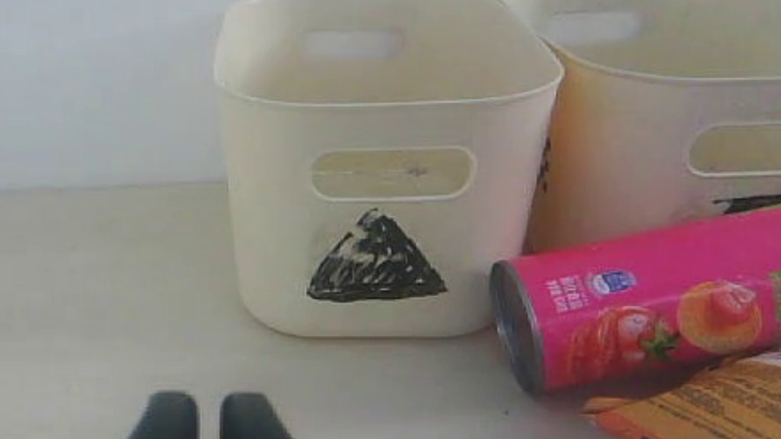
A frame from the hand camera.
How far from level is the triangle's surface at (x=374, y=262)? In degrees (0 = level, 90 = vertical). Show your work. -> Normal (right, down, forward): (0.14, 0.53, -0.84)
Up: (0.05, -0.90, -0.44)
Result: 84 degrees
